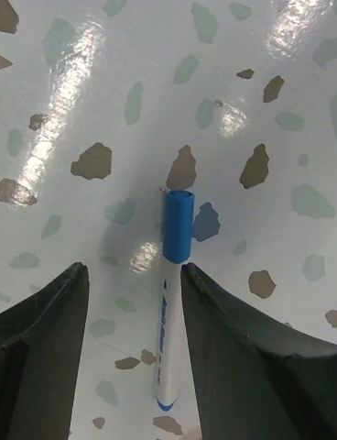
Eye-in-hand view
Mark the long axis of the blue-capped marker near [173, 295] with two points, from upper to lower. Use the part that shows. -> [179, 190] and [166, 411]
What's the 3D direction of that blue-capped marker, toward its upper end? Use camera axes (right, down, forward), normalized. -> (0.04, -0.91, -0.42)
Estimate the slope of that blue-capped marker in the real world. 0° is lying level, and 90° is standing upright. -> 3°
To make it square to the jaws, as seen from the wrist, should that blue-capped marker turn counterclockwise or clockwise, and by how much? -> 0°
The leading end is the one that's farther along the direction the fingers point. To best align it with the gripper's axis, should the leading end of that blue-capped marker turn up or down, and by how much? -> turn it down by 65°
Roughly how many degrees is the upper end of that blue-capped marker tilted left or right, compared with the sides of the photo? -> right by 3°
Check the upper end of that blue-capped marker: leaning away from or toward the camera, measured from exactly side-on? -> toward the camera
